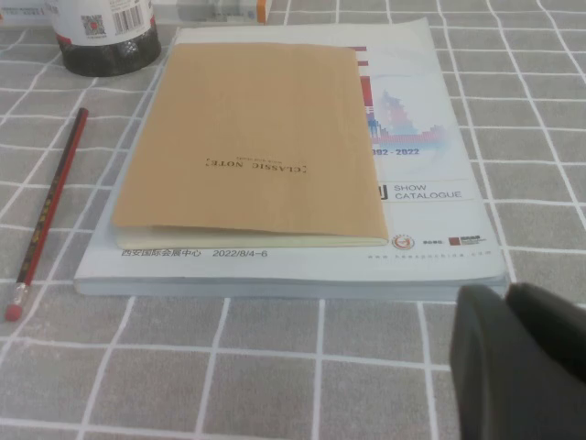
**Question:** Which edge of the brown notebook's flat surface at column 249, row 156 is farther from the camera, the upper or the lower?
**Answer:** Upper

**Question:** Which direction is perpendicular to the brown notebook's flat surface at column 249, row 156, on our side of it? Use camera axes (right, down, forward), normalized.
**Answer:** (0.06, -0.73, -0.68)

